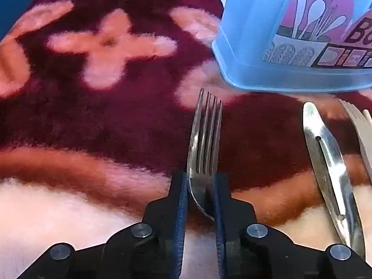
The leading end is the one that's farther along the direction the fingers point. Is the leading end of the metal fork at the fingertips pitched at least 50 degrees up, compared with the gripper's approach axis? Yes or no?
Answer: No.
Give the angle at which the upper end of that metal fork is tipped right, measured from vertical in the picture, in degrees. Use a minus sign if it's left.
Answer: 6
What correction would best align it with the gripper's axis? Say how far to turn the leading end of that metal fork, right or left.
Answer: Turn it left by 6 degrees.
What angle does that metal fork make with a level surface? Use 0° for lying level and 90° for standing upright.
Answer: 4 degrees.
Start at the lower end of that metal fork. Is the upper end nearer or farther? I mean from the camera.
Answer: Farther.
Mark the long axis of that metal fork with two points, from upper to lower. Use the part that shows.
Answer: x=210, y=89 and x=197, y=218
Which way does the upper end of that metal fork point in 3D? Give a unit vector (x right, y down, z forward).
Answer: [0.13, -0.76, 0.64]
